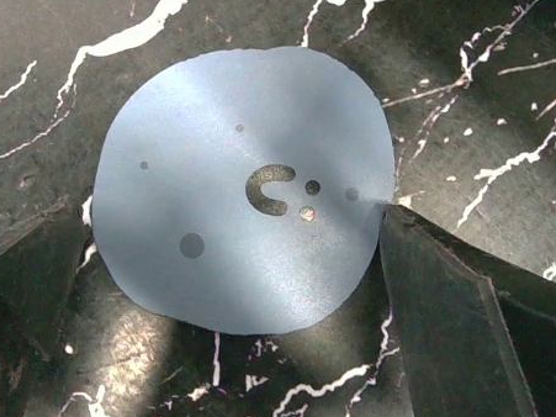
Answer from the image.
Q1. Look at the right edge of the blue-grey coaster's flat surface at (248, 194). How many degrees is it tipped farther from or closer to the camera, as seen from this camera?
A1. 0 deg

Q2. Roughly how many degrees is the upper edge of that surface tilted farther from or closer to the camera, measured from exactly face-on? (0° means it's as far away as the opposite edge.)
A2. Farther by 3 deg

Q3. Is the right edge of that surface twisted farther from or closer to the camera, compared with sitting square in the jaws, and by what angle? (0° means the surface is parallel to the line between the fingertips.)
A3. 0 deg

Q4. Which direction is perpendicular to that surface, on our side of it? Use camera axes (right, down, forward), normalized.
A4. [0.05, -0.03, -1.00]

